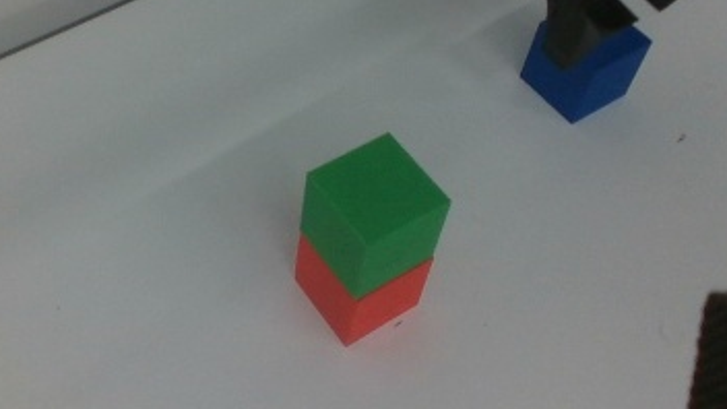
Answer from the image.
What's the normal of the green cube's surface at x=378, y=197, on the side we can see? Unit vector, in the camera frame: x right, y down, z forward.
x=0.10, y=-0.52, z=-0.85
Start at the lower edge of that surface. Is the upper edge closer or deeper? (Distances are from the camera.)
deeper
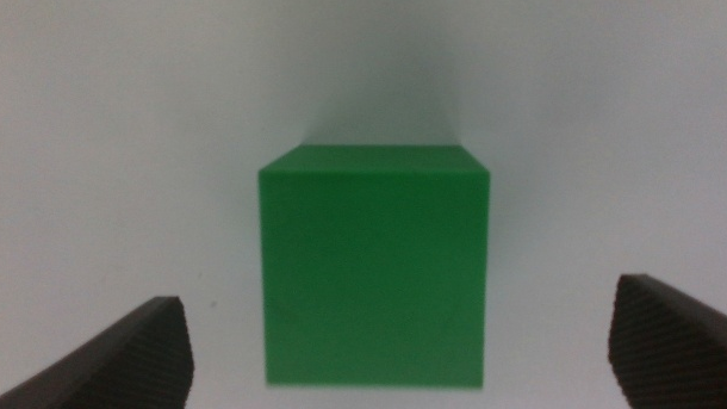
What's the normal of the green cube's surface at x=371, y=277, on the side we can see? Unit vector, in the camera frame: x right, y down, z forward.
x=-0.03, y=0.18, z=-0.98
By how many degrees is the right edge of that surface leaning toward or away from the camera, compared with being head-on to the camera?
1 degree toward the camera
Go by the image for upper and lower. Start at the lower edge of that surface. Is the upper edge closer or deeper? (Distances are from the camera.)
closer
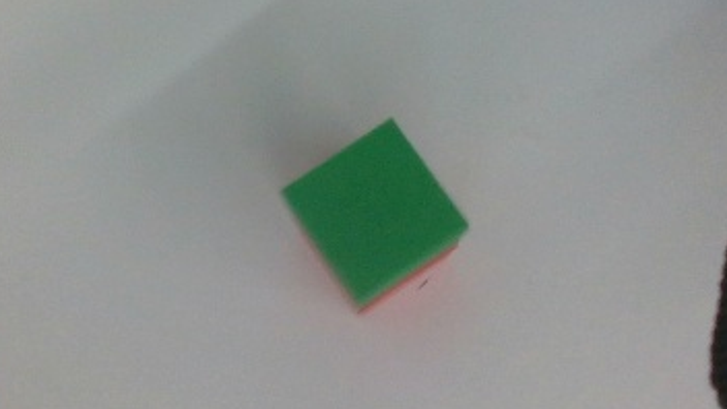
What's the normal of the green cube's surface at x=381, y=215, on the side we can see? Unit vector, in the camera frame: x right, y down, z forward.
x=-0.04, y=-0.07, z=-1.00
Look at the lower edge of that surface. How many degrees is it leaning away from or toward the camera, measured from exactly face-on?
3 degrees toward the camera
